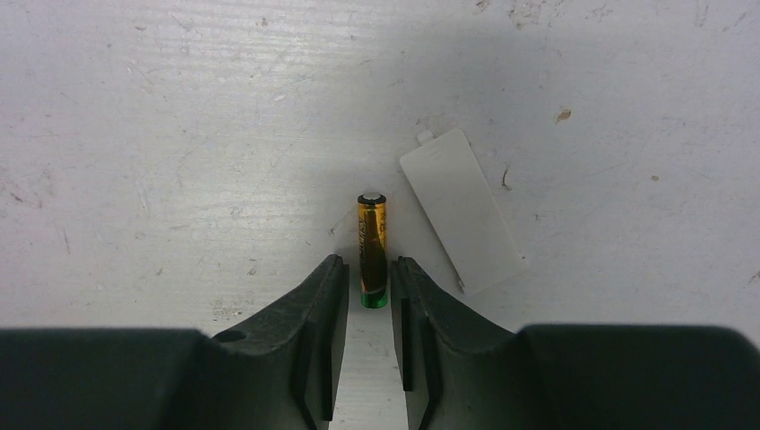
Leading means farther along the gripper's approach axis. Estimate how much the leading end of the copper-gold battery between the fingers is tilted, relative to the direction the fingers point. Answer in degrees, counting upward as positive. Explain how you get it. Ends: upper x=371, y=192; lower x=374, y=307
Axis, lower to upper (right, down, forward): (-0.02, -0.94, -0.35)
Fingers: (-0.01, -0.77, 0.64)
Result: 61
